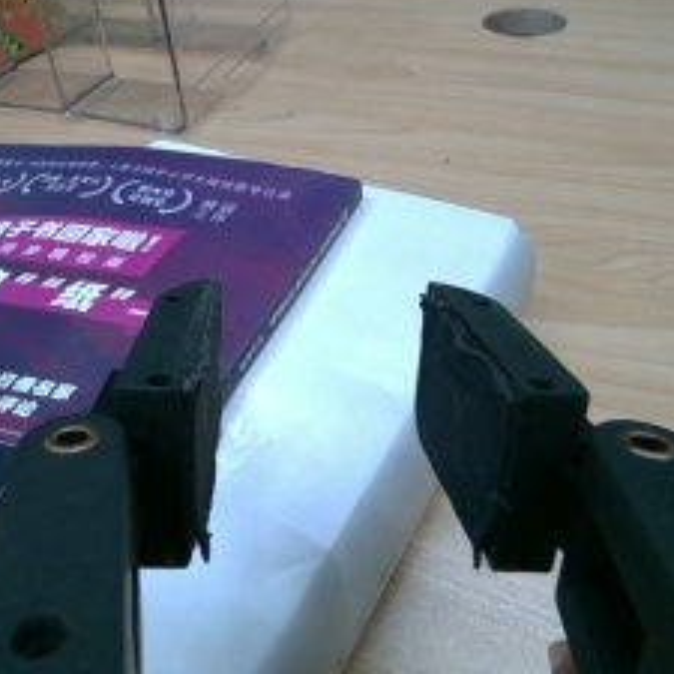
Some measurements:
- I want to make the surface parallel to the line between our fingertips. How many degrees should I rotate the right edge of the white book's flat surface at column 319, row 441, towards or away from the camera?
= Turn it 4° away from the camera
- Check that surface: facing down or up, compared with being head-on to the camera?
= Up
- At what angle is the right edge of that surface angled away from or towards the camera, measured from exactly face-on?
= 0°
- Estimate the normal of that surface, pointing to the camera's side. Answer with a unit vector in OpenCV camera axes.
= x=0.01, y=-0.68, z=-0.74
